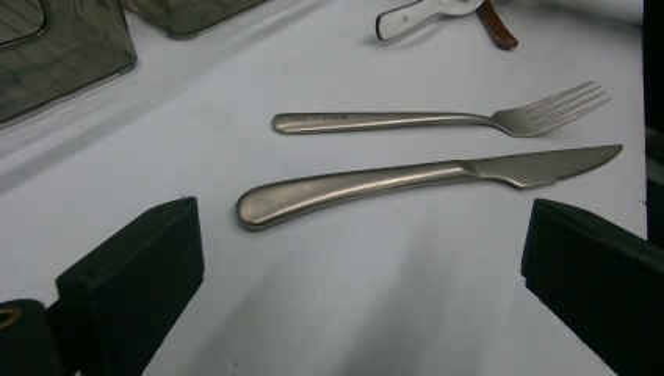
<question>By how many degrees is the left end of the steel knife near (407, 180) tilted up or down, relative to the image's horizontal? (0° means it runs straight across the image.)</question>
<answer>Down by 7 degrees</answer>
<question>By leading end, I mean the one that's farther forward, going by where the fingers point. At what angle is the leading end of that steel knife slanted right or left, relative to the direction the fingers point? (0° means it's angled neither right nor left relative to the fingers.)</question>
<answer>Right by 72 degrees</answer>
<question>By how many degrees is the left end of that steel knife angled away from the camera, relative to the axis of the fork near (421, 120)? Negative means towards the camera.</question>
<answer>-3</answer>
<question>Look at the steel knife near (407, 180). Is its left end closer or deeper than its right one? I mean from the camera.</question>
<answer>Closer</answer>
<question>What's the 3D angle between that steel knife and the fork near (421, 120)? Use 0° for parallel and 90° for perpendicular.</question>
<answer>4 degrees</answer>
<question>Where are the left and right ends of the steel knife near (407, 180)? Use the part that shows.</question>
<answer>(235, 200) and (622, 155)</answer>
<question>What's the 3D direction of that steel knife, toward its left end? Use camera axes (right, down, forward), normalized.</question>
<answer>[-0.95, 0.11, -0.29]</answer>
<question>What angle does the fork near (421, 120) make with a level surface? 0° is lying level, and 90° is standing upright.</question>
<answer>0 degrees</answer>
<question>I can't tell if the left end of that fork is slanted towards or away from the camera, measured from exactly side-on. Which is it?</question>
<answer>Towards the camera</answer>
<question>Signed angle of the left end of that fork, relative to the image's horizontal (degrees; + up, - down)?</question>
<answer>-1</answer>
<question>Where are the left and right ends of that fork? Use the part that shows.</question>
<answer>(272, 122) and (607, 119)</answer>
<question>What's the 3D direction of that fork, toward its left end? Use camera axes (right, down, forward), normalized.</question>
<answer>[-0.97, 0.06, -0.24]</answer>
